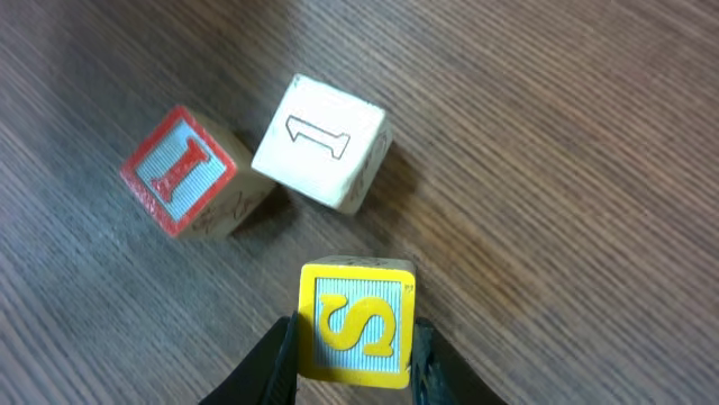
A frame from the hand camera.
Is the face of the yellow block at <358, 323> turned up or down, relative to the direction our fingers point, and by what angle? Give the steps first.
Normal (right, down, forward): [-0.12, -0.05, -0.99]
Fingers: [0.00, -0.42, 0.91]
Result: up by 28°
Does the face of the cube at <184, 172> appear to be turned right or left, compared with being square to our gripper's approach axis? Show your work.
Normal (right, down, forward): [-0.16, -0.07, -0.98]
Fingers: [0.00, -0.42, 0.91]
Result: left
